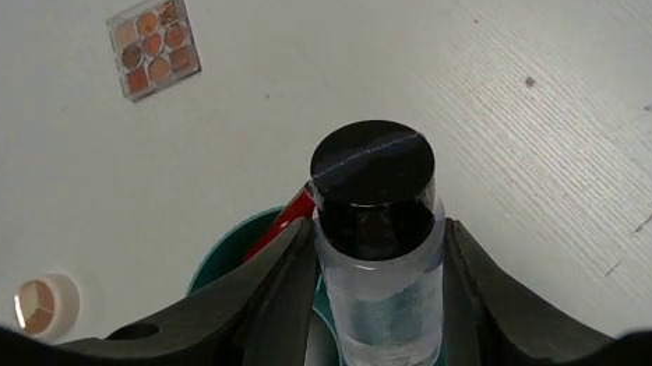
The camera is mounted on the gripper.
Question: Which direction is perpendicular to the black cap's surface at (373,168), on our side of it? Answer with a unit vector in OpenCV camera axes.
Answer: x=-0.08, y=-0.65, z=-0.75

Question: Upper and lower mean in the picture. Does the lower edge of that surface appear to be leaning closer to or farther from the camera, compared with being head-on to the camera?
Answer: Closer to the camera.

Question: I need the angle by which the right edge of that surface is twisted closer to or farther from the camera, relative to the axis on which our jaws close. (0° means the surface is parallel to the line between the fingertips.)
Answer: 1 degree farther from the camera.

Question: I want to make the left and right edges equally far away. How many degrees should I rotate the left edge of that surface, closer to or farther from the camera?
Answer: Turn it 1 degree closer to the camera.

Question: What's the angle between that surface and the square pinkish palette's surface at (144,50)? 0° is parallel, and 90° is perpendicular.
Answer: 40 degrees.

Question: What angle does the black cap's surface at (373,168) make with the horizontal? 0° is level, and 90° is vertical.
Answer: 39 degrees.

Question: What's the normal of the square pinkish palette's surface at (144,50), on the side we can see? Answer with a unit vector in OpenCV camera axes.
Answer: x=-0.41, y=-0.08, z=-0.91

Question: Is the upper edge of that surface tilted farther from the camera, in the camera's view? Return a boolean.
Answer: True

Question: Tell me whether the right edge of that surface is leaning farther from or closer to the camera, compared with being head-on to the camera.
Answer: Closer to the camera.

